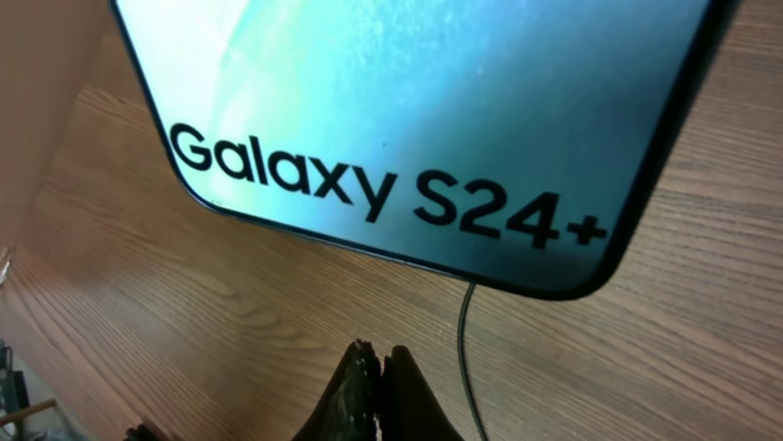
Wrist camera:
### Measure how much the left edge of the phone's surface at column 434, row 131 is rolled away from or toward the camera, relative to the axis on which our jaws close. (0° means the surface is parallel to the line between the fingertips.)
20° away

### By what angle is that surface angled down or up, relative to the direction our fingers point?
9° down

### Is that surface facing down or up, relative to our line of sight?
down

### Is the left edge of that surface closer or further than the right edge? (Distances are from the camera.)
further

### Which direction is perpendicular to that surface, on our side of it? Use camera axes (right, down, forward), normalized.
(-0.34, 0.52, -0.79)

